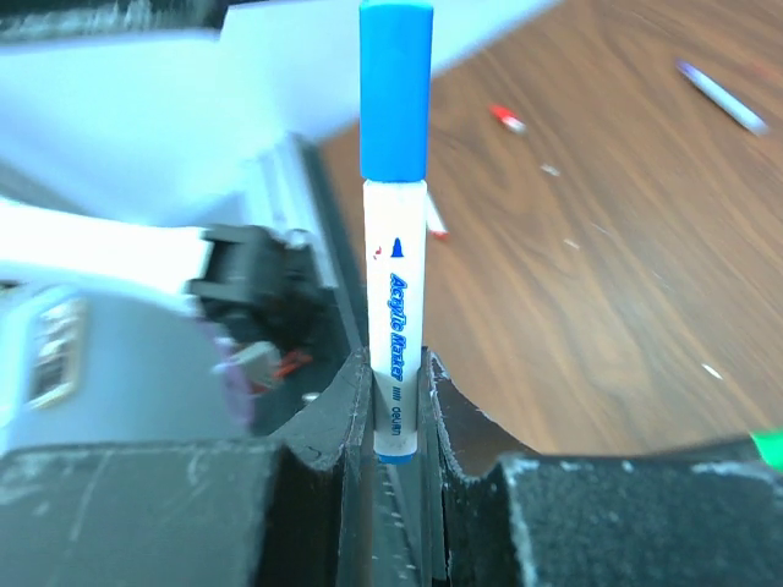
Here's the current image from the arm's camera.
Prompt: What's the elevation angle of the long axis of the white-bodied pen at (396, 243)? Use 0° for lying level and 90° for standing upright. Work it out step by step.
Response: Ends: upper (395, 0); lower (397, 462)
Axis, lower to upper (right, down, forward): (-0.01, -0.83, -0.56)
Up: (-0.41, -0.42, -0.81)
Result: 54 degrees.

